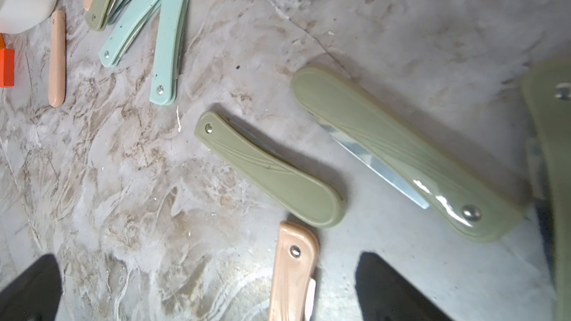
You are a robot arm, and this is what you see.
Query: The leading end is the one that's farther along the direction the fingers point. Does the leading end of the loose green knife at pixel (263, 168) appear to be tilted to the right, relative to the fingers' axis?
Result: no
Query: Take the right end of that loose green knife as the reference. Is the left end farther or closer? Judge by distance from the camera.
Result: farther
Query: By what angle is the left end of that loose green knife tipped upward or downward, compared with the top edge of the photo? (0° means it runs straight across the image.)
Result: 36 degrees up
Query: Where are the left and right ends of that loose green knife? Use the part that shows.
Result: (198, 120) and (339, 223)
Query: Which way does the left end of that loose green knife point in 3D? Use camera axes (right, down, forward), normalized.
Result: [-0.80, -0.50, 0.33]
